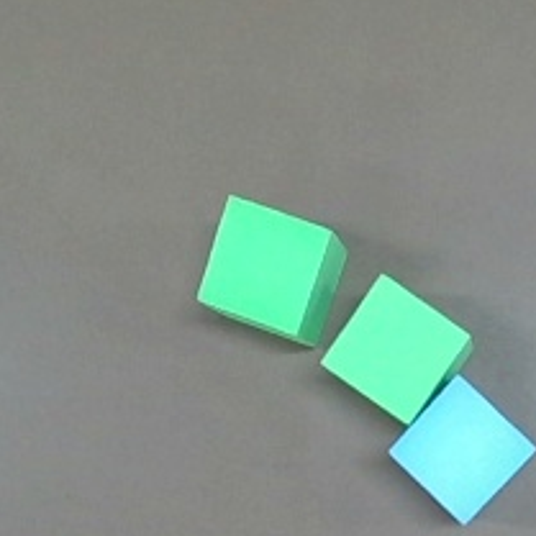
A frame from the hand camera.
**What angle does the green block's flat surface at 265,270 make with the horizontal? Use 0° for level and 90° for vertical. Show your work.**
Normal (right, down, forward): [-0.23, -0.18, -0.96]
Up: [-0.22, -0.17, -0.96]
Result: 0 deg

